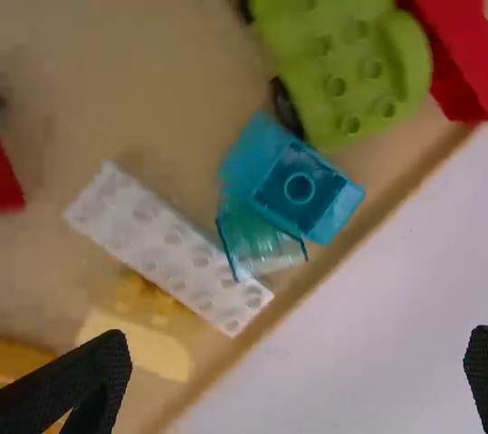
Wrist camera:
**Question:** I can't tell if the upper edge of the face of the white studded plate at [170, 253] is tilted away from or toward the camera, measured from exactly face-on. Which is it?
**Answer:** Toward

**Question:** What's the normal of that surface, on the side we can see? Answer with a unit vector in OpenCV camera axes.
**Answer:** (0.00, 0.29, -0.96)

